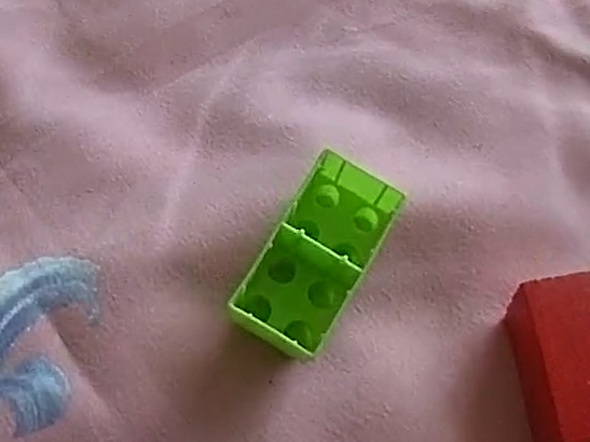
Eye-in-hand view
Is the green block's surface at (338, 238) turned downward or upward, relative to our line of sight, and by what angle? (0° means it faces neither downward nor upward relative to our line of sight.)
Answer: 19° upward
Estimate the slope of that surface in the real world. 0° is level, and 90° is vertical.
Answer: 11°
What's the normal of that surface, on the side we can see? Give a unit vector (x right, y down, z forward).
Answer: x=-0.02, y=-0.36, z=-0.93
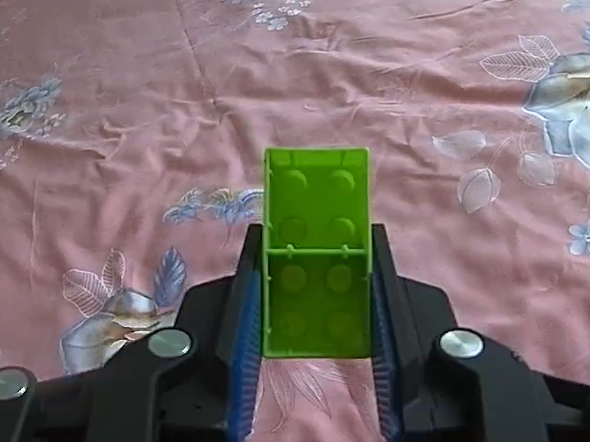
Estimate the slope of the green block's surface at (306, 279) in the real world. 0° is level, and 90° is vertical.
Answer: 37°
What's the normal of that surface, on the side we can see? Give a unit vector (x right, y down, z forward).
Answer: x=-0.02, y=-0.09, z=-1.00
